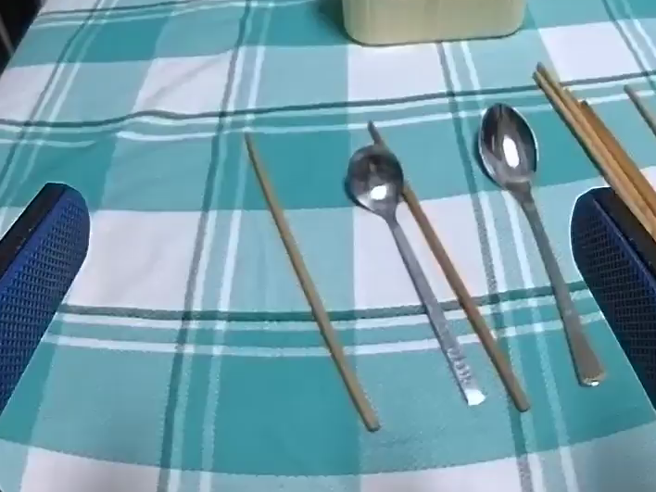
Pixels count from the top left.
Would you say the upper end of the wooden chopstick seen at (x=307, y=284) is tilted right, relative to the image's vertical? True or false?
False

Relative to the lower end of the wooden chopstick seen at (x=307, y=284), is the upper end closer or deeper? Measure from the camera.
Deeper

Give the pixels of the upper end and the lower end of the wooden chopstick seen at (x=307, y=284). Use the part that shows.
(x=245, y=132) and (x=374, y=431)

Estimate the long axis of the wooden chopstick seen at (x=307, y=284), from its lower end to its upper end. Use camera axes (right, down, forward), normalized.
x=-0.36, y=-0.76, z=0.54

